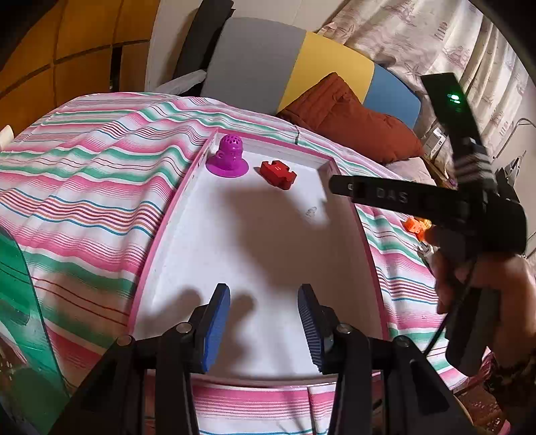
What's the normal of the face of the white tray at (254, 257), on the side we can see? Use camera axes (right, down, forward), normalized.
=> (0.28, -0.66, -0.70)
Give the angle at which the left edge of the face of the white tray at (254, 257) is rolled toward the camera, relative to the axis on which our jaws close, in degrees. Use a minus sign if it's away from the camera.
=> 14
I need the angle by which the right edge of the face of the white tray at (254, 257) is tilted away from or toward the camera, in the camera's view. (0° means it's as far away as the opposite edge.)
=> Away from the camera by 15°
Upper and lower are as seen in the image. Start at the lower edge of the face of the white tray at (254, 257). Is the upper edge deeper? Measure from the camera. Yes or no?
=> Yes
